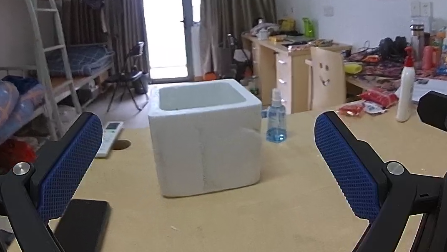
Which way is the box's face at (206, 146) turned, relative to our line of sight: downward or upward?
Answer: down
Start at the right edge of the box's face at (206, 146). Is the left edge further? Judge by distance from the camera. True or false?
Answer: false
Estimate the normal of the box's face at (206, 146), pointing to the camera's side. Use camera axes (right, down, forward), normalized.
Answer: [0.25, 0.41, -0.88]
